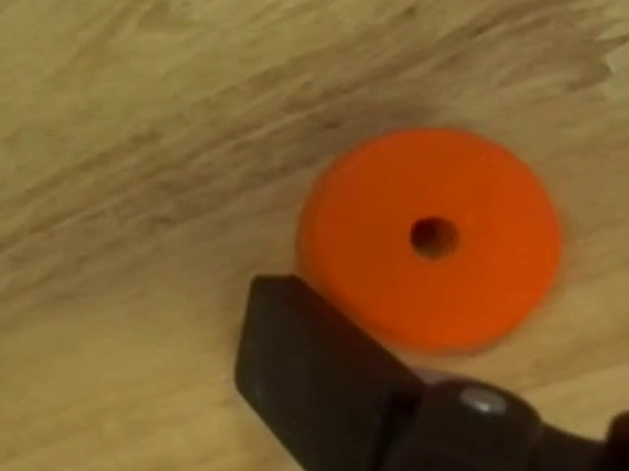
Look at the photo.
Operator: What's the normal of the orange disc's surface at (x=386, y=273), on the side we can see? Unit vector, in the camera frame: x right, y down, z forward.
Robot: x=0.19, y=-0.06, z=-0.98
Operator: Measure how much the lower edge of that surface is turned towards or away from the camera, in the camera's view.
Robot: Towards by 2°.
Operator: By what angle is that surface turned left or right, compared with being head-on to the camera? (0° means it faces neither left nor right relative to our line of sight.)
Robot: Right by 14°.
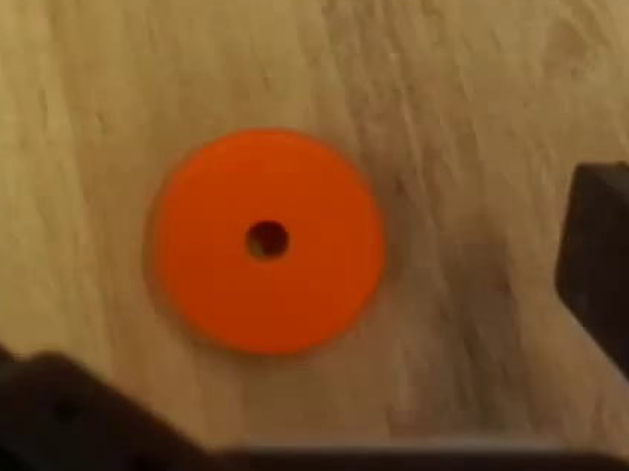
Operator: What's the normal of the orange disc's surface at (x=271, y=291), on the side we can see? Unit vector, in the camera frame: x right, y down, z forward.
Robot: x=0.13, y=0.14, z=-0.98
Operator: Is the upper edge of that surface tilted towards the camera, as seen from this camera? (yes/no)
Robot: Yes.
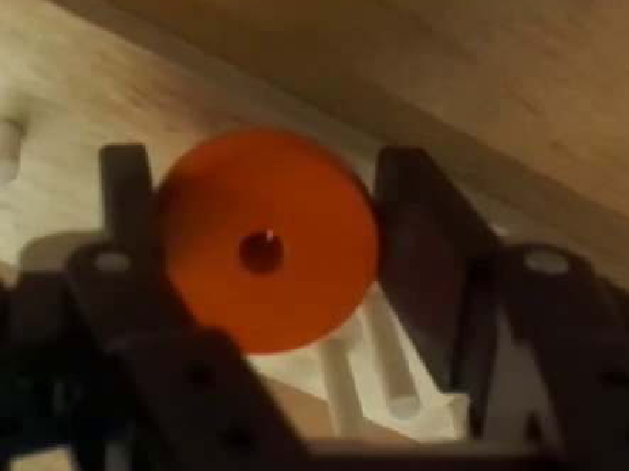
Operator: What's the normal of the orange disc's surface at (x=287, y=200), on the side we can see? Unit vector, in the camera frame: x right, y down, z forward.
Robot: x=0.22, y=0.26, z=-0.94
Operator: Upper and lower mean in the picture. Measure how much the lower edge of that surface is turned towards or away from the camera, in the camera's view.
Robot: Away by 13°.
